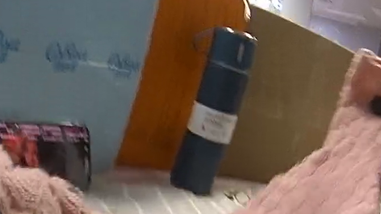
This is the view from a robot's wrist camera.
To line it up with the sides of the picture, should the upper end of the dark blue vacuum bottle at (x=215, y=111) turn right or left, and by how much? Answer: turn it left by 18 degrees
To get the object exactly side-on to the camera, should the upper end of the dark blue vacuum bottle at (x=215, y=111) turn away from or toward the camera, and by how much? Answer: turn it away from the camera by 6 degrees
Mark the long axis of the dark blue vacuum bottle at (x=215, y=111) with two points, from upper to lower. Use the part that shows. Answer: (x=238, y=30) and (x=187, y=190)
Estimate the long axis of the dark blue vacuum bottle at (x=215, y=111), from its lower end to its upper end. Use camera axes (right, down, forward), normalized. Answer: (0.31, -0.94, -0.12)
